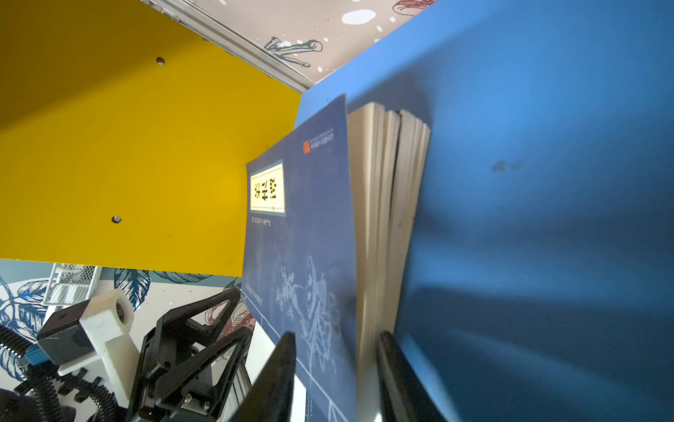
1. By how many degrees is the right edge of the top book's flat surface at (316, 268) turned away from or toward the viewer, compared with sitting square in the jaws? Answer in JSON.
{"direction": "toward", "degrees": 58}
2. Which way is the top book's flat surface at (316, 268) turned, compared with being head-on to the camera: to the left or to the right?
left
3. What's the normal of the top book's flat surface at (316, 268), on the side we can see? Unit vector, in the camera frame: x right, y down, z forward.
[-0.84, -0.01, -0.55]
